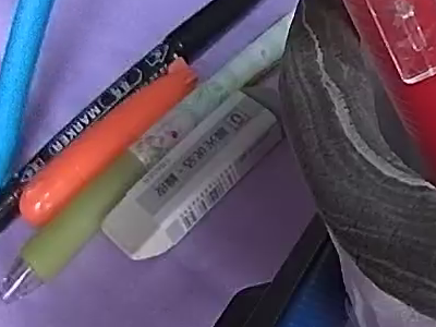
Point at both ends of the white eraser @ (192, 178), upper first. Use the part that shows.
(265, 104) and (123, 253)
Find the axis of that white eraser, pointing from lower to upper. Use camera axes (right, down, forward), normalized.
[0.68, -0.68, 0.28]
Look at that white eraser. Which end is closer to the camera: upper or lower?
lower
